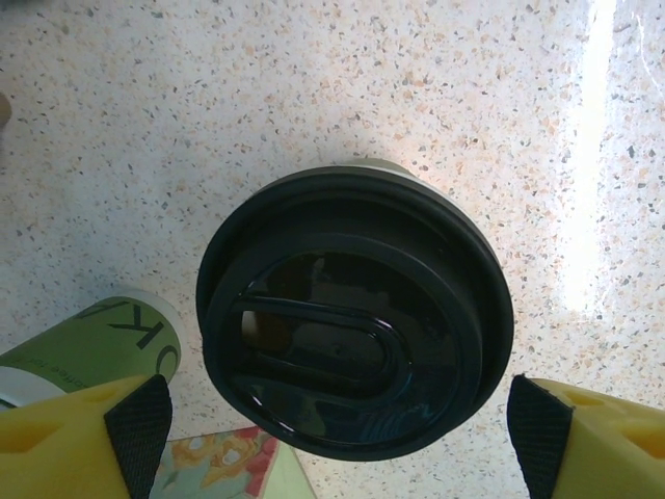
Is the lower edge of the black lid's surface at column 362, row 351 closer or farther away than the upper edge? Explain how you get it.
Normal (right, down, forward): [-0.16, 0.38, -0.91]
Result: farther away
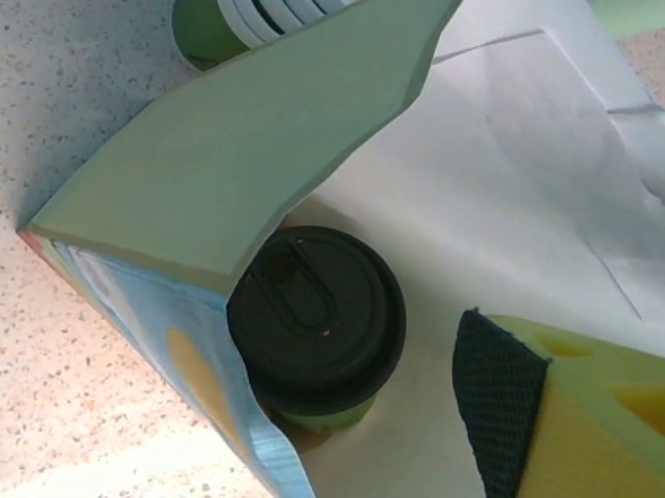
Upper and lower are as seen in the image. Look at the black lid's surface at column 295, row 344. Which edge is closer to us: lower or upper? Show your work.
Normal (right, down, forward): [0.13, -0.34, -0.93]
Result: lower
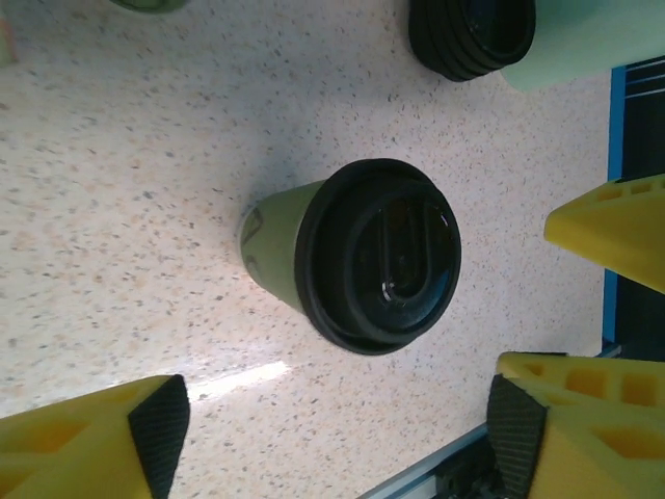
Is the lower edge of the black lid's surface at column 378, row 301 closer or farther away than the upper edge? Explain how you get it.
Normal (right, down, forward): [0.55, 0.08, -0.83]
Result: farther away
